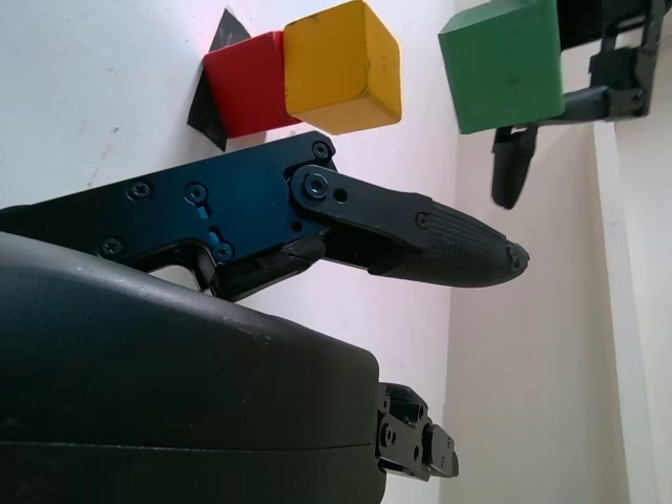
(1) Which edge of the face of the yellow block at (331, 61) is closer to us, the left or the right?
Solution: right
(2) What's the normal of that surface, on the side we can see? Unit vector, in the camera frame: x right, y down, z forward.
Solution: x=-0.49, y=0.07, z=-0.87
